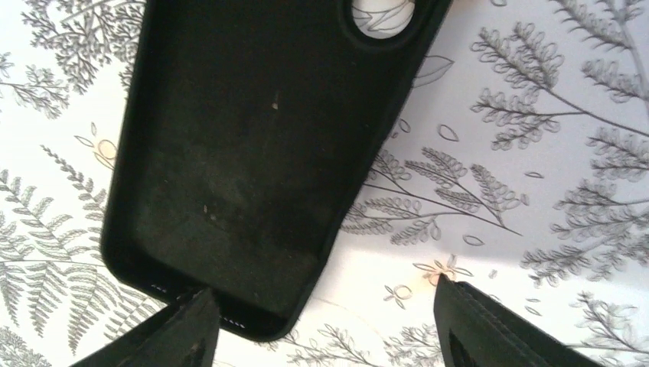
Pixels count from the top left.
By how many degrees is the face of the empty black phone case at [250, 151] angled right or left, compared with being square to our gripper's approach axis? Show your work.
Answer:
Normal (right, down, forward): [-0.15, 0.31, -0.94]
Fingers: [0.03, -0.42, 0.91]
Result: Left by 7 degrees
